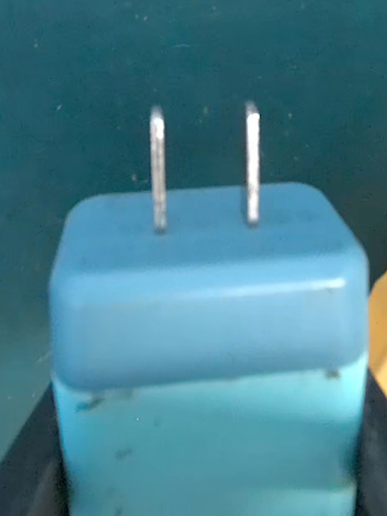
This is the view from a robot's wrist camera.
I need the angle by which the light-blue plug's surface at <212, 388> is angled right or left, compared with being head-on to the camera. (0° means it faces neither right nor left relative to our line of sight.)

right by 8°

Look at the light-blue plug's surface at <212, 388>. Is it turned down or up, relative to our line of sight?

down

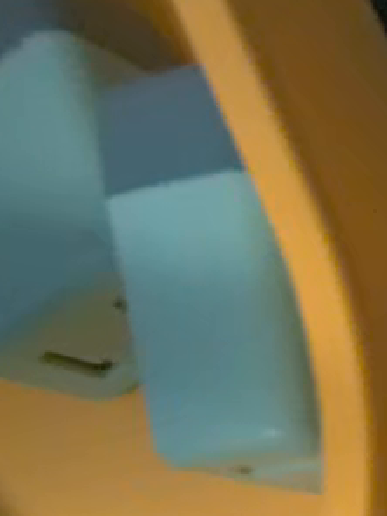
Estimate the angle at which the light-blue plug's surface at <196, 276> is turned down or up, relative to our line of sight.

up by 15°

